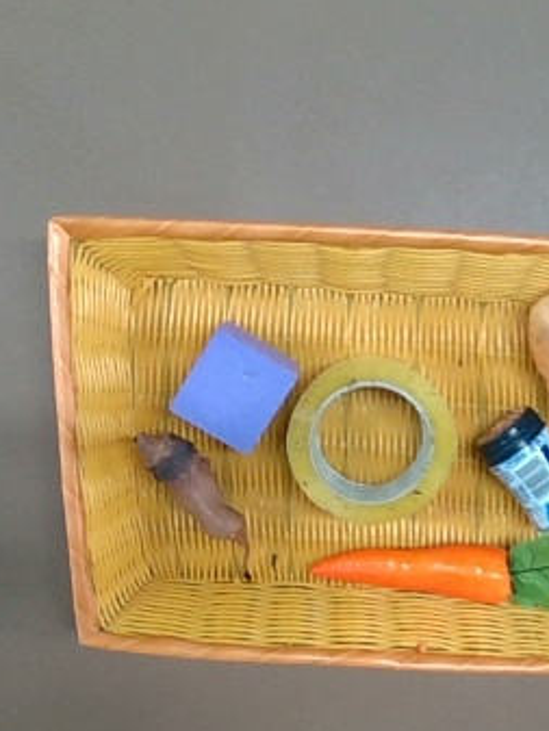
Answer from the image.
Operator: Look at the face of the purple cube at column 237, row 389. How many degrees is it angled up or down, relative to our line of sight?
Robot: 7° down.
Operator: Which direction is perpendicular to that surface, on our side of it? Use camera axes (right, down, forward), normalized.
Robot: (-0.10, 0.09, -0.99)
